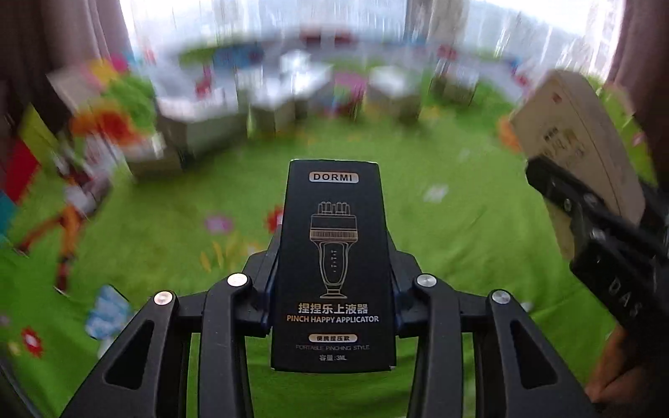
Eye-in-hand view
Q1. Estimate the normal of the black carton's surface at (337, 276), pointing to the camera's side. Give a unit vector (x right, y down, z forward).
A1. x=0.07, y=-0.48, z=-0.87

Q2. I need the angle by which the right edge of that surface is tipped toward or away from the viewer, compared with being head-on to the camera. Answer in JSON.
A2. {"direction": "away", "degrees": 5}

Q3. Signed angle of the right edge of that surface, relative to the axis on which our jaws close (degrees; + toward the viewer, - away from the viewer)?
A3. -2

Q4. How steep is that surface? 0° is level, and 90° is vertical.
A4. 10 degrees

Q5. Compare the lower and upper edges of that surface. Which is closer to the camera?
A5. lower

